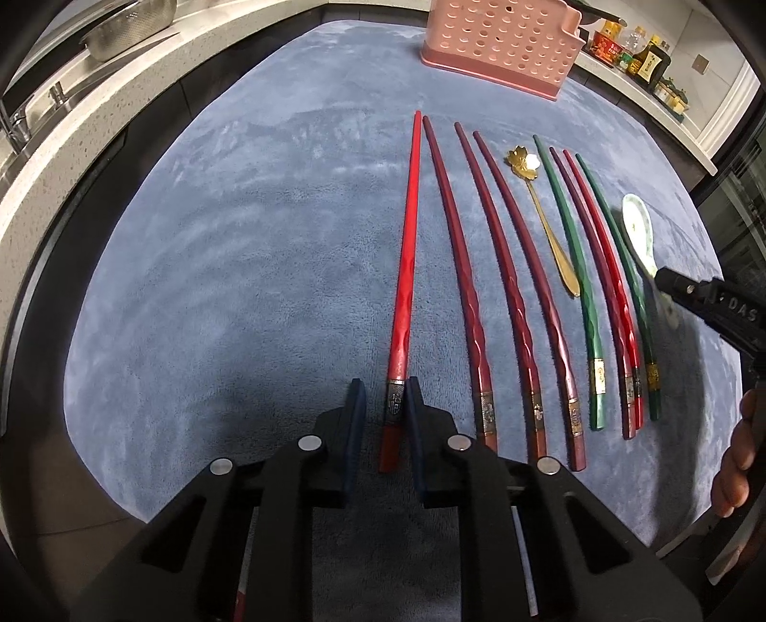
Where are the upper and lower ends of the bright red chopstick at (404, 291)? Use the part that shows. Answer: (417, 110) and (386, 472)
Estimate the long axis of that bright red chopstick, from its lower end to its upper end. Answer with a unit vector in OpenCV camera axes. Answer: x=0.11, y=-0.92, z=0.37
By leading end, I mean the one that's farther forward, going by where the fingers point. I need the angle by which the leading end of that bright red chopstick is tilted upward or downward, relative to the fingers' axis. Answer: 53° upward
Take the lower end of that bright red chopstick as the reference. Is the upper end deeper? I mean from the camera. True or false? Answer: true
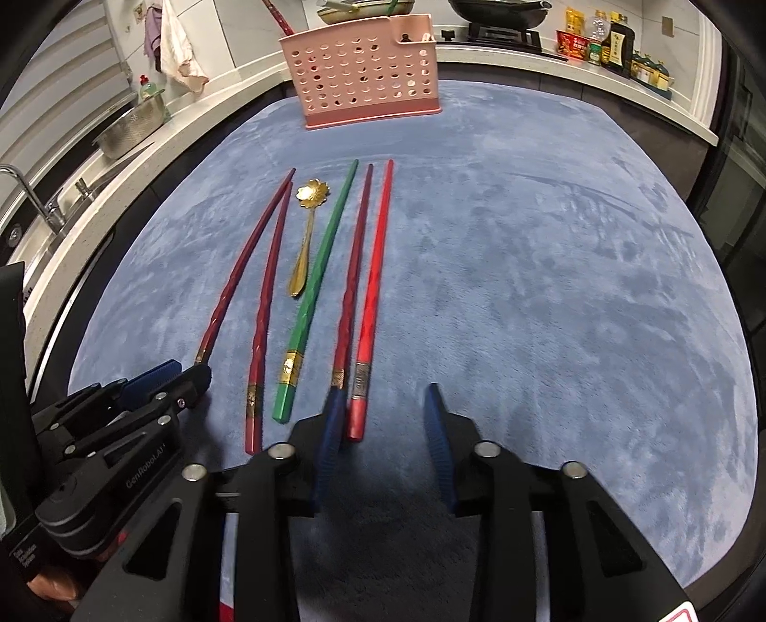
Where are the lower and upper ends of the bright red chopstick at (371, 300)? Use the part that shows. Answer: (354, 441) and (391, 159)
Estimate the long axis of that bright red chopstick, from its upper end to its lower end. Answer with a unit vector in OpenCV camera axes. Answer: x=-0.09, y=0.84, z=-0.54
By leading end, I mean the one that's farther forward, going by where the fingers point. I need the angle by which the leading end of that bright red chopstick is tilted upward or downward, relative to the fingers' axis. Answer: 45° upward
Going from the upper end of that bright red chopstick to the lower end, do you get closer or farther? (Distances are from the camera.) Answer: closer
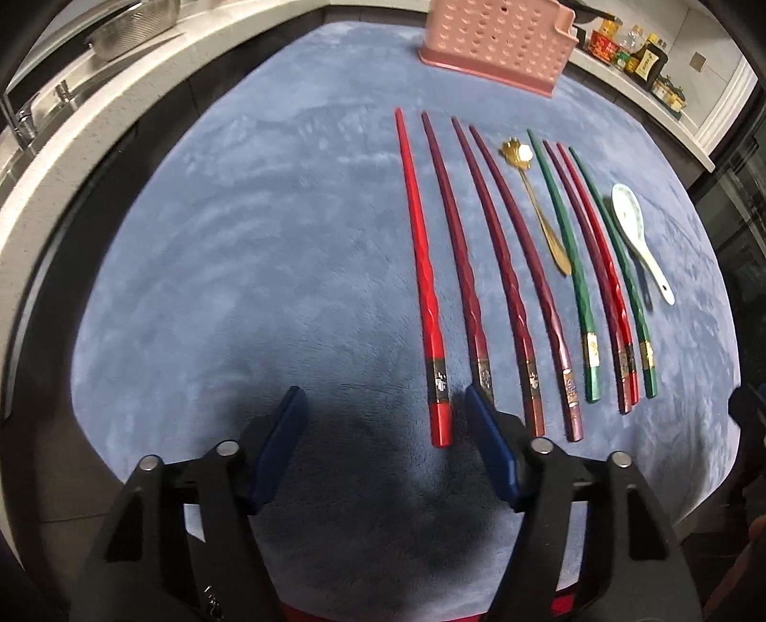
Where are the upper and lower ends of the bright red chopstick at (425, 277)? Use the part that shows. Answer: (397, 108) and (442, 448)
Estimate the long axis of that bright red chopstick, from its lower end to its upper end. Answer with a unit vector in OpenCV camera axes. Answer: x=-0.05, y=-0.93, z=0.36
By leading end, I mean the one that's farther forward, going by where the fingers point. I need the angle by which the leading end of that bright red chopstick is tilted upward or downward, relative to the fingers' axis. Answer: 53° upward
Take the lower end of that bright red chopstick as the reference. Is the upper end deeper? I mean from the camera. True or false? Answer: true
